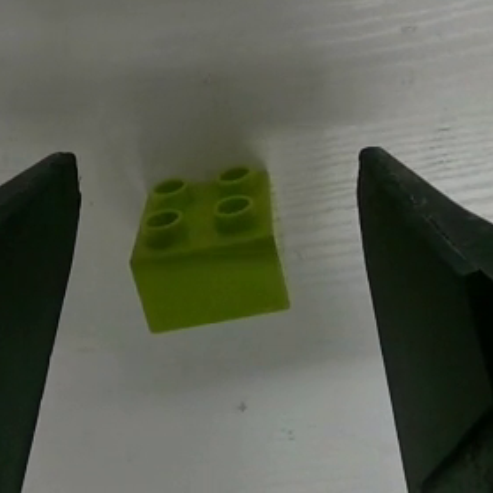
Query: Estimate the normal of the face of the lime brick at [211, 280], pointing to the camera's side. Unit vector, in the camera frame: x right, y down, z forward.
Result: [0.01, 0.50, -0.87]
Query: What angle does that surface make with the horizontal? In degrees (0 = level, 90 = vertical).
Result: 2 degrees
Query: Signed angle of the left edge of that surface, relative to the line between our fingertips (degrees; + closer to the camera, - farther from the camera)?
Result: 0
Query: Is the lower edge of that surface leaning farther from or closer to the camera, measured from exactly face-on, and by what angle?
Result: 32 degrees farther from the camera
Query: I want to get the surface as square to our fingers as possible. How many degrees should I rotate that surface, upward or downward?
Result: turn it 34 degrees downward
